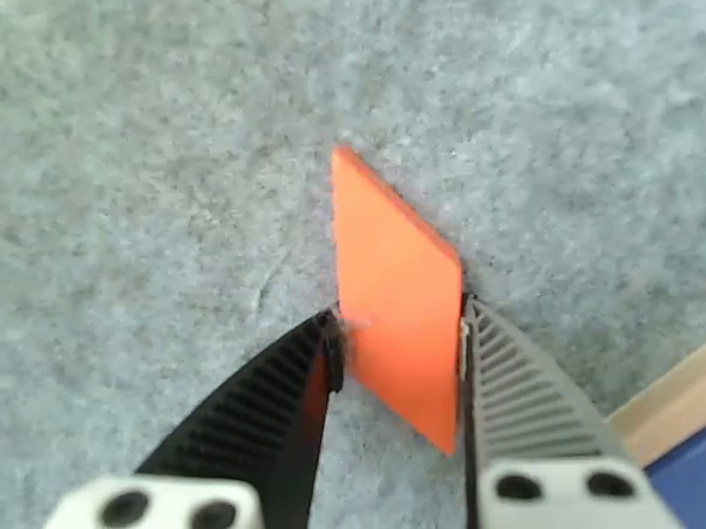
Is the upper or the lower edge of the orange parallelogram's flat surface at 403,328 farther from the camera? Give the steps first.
Normal (right, down, forward): [-0.21, 0.44, -0.87]
Result: Lower
